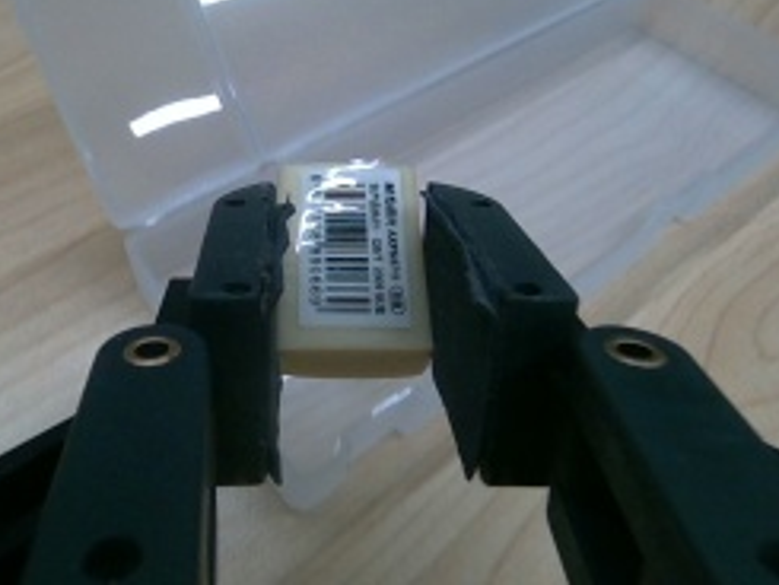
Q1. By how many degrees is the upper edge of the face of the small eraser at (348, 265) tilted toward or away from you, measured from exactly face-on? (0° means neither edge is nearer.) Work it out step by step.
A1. Normal (right, down, forward): [0.15, -0.43, -0.89]
Result: 28 degrees away

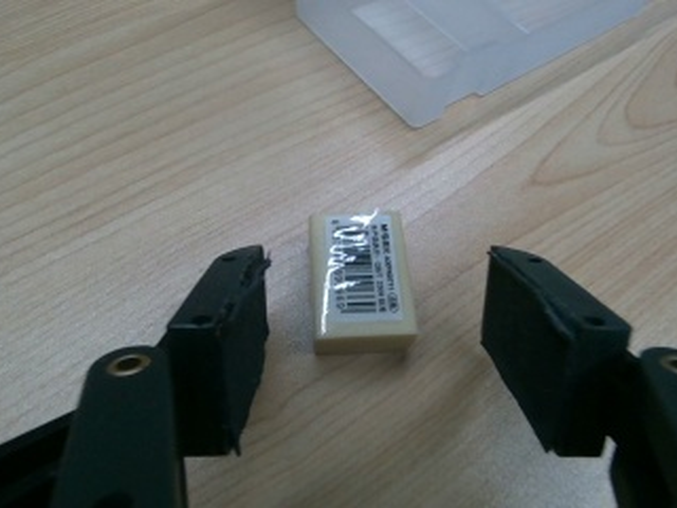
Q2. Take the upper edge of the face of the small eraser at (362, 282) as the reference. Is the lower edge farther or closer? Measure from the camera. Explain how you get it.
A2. Normal (right, down, forward): [0.04, -0.44, -0.89]
Result: closer

